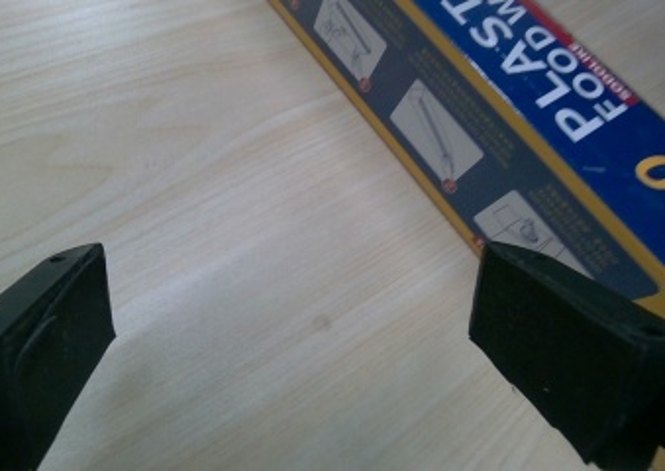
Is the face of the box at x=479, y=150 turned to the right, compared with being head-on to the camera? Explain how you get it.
Normal (right, down, forward): x=-0.70, y=0.41, z=-0.58
Result: No.

